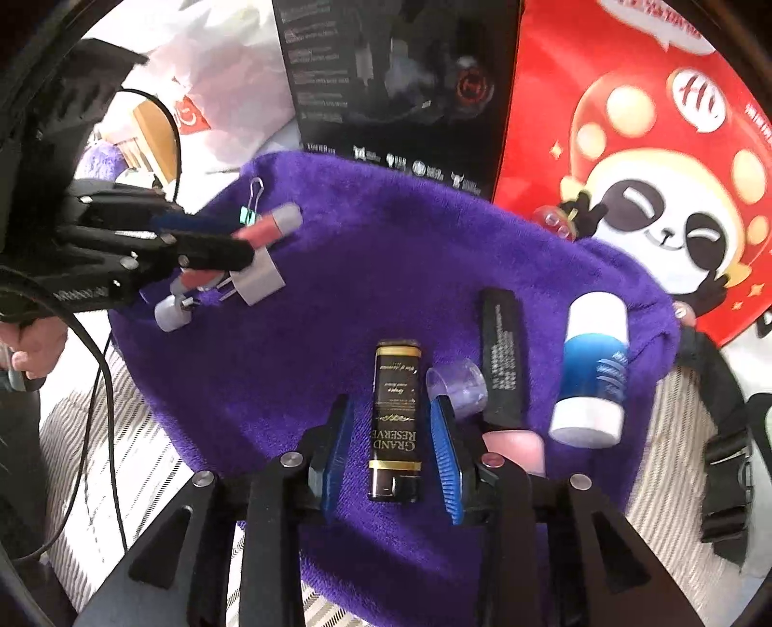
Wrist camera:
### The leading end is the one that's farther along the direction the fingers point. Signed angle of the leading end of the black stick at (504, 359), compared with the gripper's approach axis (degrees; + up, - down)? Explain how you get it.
Ends: upper (495, 287); lower (508, 430)
Axis, lower to upper (right, down, forward): x=0.09, y=-0.85, z=0.53
Fingers: x=0.02, y=-0.21, z=0.98
Result: 46

